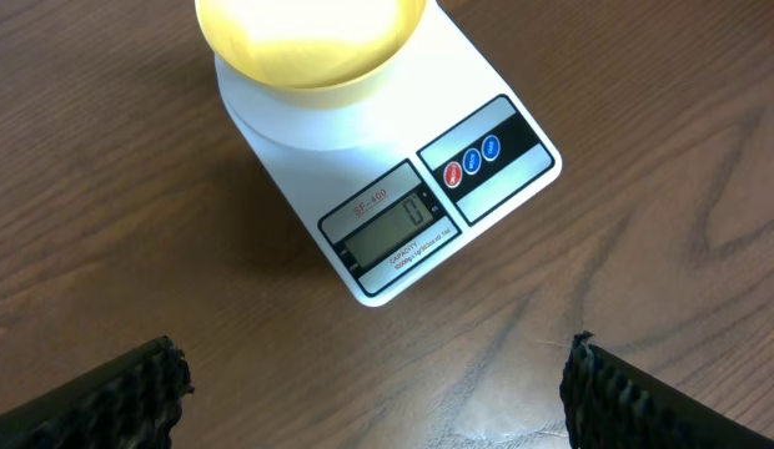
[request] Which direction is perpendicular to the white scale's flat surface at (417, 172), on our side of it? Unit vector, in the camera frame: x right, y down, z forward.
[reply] [0.04, -0.11, -0.99]
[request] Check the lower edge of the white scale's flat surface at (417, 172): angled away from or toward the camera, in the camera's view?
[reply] toward
